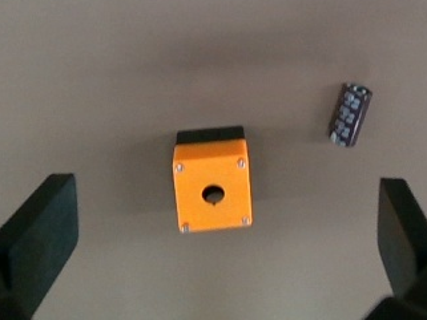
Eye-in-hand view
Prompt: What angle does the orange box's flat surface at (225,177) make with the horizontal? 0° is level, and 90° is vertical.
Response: 2 deg.

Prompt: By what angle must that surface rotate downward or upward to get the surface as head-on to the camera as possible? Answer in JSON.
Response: {"turn": "up", "degrees": 31}

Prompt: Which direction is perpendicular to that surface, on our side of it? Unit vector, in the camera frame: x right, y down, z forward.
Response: x=0.01, y=0.49, z=-0.87

